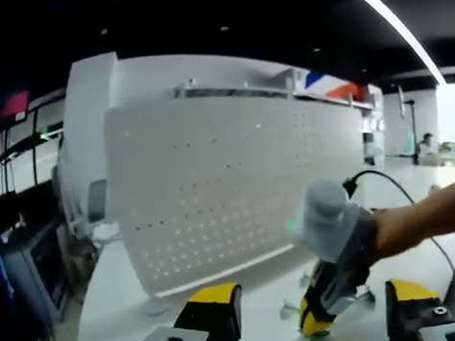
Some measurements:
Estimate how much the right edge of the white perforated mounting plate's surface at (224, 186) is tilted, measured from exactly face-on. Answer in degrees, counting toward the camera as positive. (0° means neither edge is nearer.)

-19

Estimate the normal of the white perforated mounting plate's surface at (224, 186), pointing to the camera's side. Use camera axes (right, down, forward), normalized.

x=0.34, y=0.04, z=-0.94

